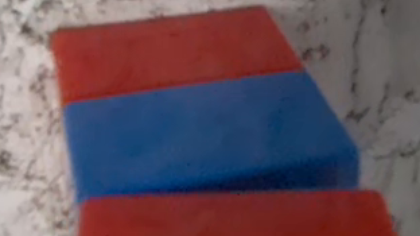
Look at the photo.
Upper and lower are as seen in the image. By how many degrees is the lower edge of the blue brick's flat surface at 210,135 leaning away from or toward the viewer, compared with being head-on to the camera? 56 degrees toward the viewer
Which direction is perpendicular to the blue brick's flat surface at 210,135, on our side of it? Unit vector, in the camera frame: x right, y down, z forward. x=0.00, y=-0.84, z=-0.54
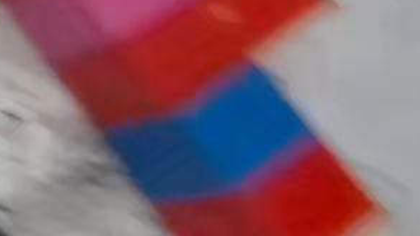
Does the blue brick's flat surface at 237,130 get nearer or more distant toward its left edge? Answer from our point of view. nearer
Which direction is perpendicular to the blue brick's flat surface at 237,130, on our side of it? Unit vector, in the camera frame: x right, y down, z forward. x=0.56, y=-0.21, z=-0.80
